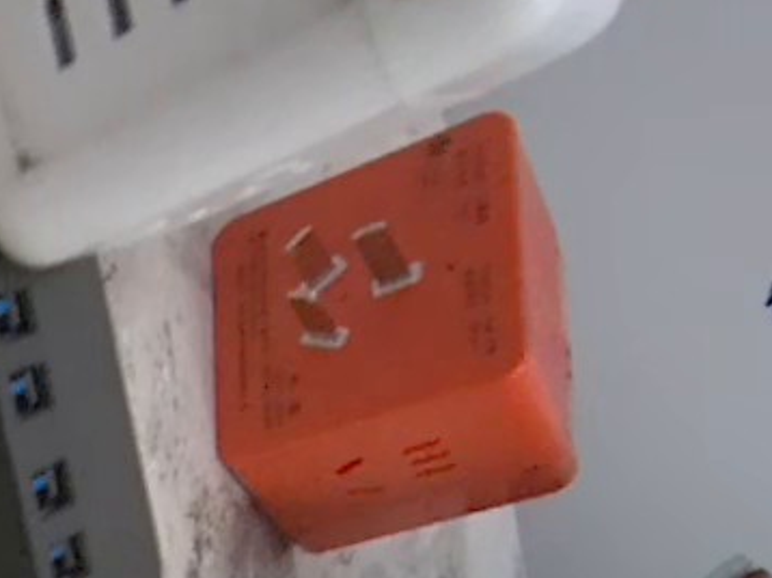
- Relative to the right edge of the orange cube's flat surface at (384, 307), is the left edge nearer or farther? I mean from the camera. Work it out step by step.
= Normal (right, down, forward): [-0.20, -0.34, -0.92]
Result: Farther
